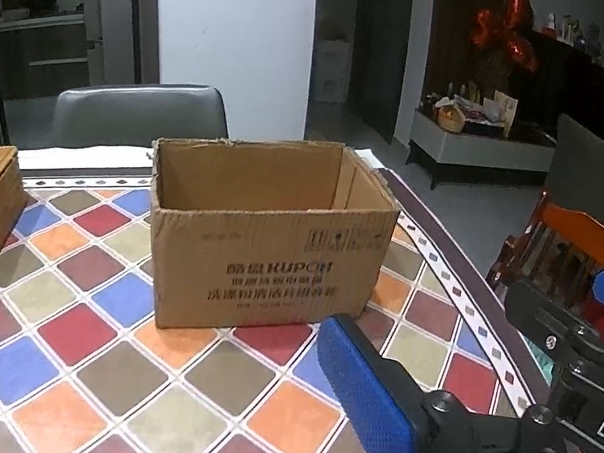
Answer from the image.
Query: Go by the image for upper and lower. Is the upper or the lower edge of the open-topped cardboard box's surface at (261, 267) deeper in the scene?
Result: The lower edge
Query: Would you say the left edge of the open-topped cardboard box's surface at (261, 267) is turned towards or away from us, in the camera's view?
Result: Towards us
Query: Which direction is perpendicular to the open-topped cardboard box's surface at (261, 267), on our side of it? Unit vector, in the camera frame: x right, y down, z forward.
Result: x=0.26, y=0.59, z=-0.76
